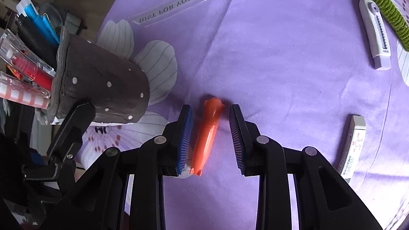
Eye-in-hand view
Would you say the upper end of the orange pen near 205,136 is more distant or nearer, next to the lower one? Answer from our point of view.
Nearer.

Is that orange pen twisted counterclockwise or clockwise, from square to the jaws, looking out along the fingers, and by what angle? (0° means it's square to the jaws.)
15° CW.

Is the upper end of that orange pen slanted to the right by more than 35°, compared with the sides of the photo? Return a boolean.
False

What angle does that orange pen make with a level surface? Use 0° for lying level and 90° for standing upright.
3°.

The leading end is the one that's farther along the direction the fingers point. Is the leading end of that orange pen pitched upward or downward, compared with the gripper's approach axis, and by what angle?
67° up.

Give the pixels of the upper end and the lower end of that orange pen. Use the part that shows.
215,97 and 195,175

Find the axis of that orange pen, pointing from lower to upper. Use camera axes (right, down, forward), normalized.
[0.23, -0.96, -0.15]

